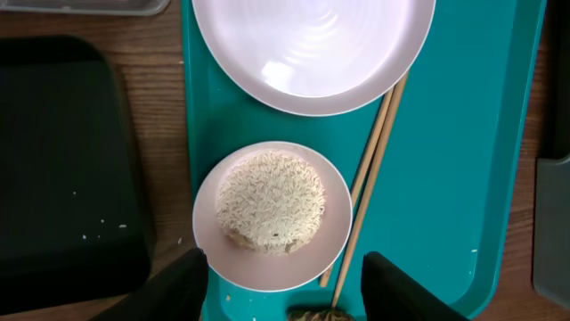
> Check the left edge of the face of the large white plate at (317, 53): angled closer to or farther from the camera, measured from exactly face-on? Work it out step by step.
Normal (right, down, forward): (0.14, 0.18, -0.97)
Result: closer
